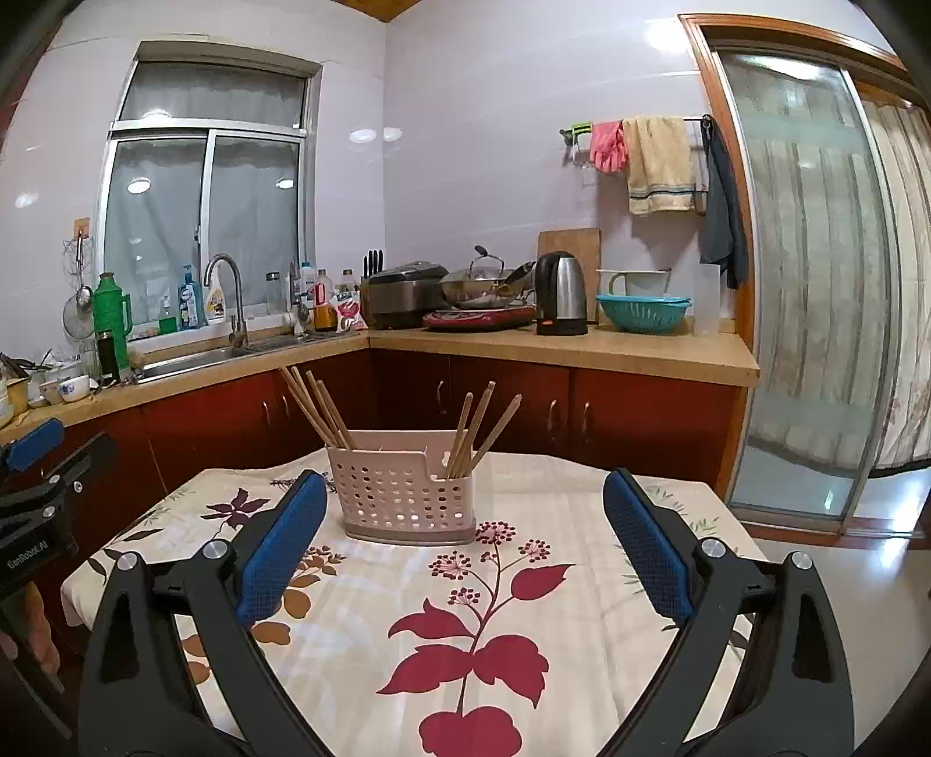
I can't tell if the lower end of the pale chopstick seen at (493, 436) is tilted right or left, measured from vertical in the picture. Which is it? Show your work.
Ends: lower (464, 476); upper (521, 395)
Result: Left
